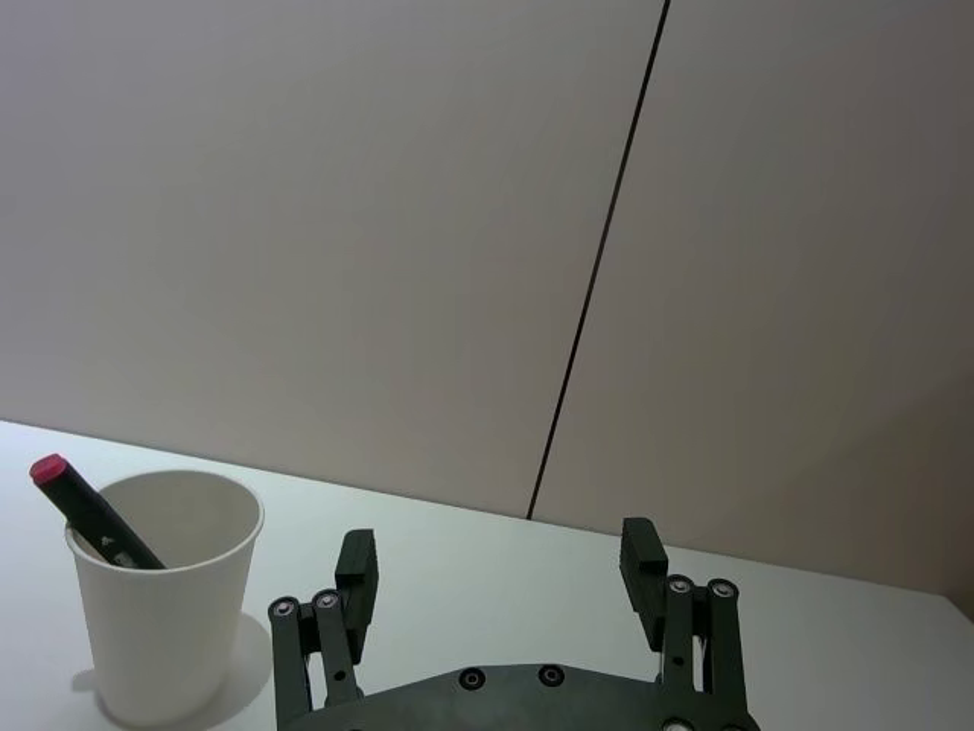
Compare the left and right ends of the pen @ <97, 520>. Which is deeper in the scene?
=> the right end
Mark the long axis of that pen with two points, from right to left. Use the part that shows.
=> <154, 575> and <37, 461>
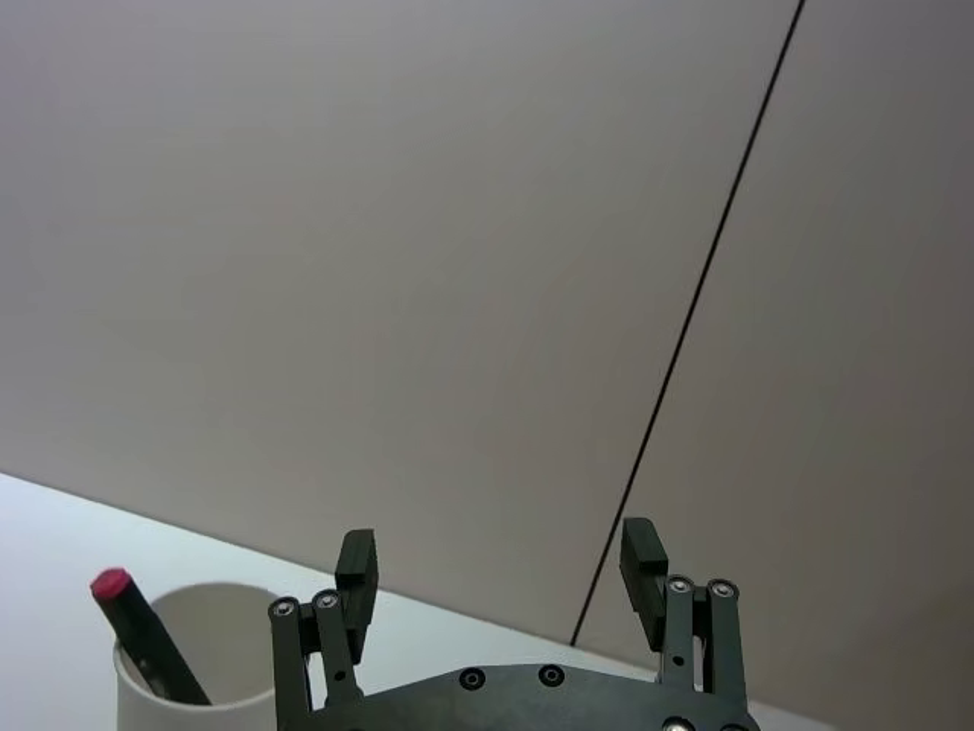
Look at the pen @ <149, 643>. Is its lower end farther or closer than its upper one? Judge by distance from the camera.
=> farther
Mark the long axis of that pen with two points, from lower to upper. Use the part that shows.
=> <197, 714> and <101, 572>
